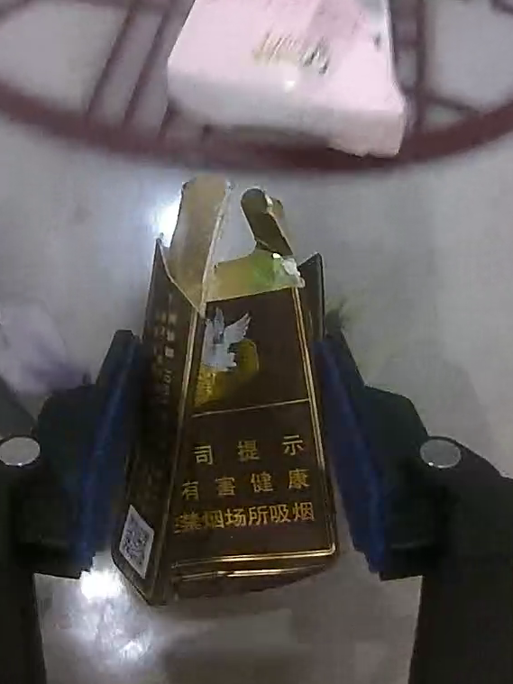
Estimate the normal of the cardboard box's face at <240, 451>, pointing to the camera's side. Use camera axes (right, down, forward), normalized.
x=-0.03, y=-0.10, z=-0.99

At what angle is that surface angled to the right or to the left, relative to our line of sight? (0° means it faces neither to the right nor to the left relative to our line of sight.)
3 degrees to the left

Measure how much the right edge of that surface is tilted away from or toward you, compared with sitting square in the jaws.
5 degrees toward me

